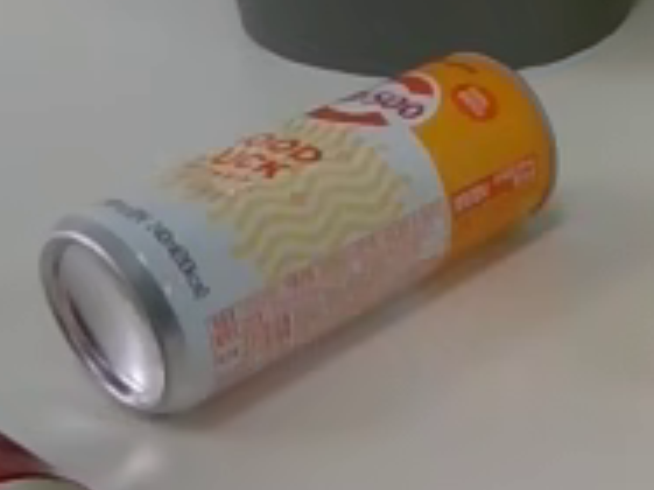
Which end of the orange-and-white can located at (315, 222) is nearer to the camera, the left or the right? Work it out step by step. Ends: left (71, 345); right (541, 109)
Axis, right to left (right, down, forward): (-0.75, 0.41, -0.53)
Result: left
